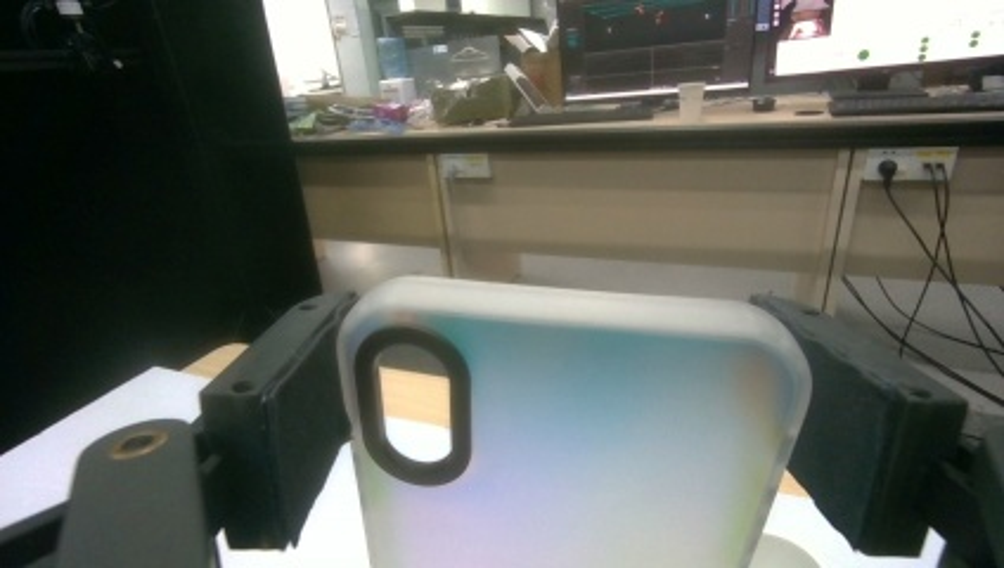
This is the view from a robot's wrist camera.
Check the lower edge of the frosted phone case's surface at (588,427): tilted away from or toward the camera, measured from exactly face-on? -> away
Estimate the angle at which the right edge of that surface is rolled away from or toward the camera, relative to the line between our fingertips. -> 7° toward
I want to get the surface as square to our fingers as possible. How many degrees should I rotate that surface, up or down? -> turn it 3° up
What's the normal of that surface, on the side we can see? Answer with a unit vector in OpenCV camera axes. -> x=-0.12, y=0.35, z=-0.93
